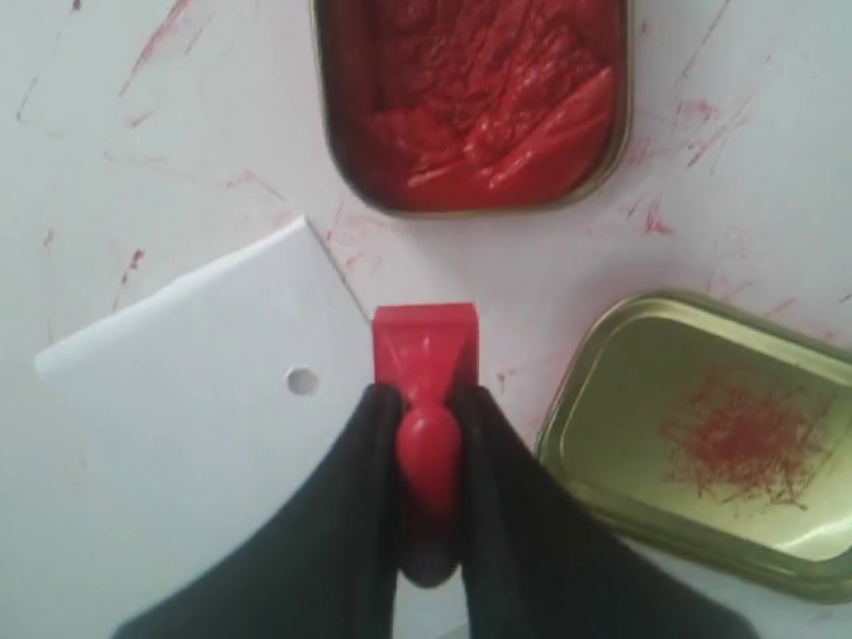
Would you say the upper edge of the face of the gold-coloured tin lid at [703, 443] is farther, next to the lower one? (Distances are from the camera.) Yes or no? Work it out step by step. Normal (right, down, forward): [0.04, 0.25, -0.97]
Result: no
